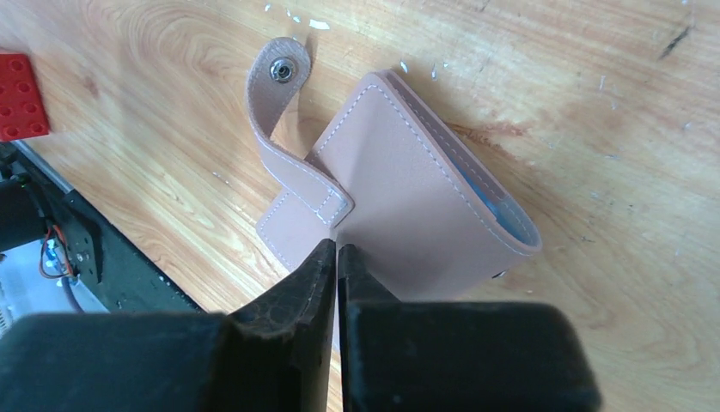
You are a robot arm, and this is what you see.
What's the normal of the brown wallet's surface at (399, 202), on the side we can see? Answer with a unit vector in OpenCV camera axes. [-0.59, 0.29, -0.75]
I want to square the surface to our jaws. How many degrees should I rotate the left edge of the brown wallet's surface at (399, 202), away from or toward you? Turn it toward me by 37°
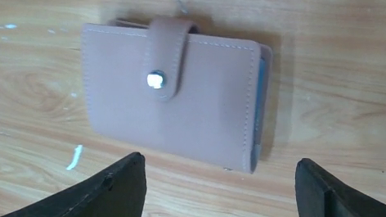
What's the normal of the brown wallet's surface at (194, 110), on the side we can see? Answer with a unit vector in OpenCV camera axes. [-0.43, 0.32, -0.84]
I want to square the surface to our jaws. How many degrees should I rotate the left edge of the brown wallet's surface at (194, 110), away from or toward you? Turn it toward me by 19°
